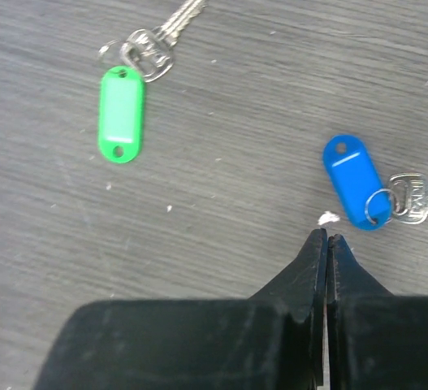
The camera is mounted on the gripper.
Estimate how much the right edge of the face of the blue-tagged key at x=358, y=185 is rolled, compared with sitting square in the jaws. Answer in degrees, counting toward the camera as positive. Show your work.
Normal (right, down, forward): x=-0.34, y=0.02, z=-0.94
Line between the fingertips: x=0.95, y=0.00, z=-0.32
Result: 1

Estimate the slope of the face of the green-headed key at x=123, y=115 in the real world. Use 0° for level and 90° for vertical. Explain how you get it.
Normal (right, down, forward): x=-0.34, y=0.09, z=-0.93
Up: x=-0.38, y=0.06, z=-0.92
Result: 3 deg

